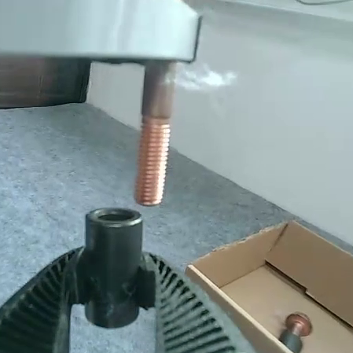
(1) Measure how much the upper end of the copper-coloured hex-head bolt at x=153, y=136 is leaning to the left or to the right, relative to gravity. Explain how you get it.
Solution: Ends: upper x=159, y=61; lower x=149, y=206
Axis, lower to upper (right, down, forward): [0.08, -0.99, -0.10]
Up: [0.21, -0.89, -0.41]
Result: Left by 8°.
